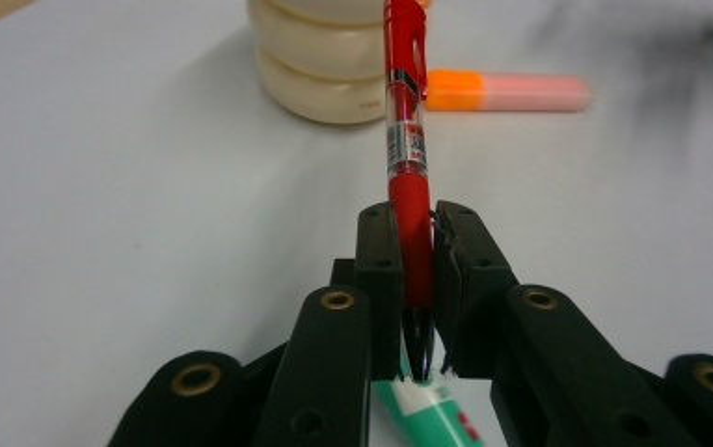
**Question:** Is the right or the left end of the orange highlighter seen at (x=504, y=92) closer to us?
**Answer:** the left end

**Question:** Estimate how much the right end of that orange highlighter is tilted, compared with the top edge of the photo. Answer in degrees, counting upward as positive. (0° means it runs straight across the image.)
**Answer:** -2

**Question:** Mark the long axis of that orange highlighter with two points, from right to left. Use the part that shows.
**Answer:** (x=592, y=96) and (x=426, y=90)

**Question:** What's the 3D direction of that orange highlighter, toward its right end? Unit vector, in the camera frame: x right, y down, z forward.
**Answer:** [0.99, -0.02, 0.12]

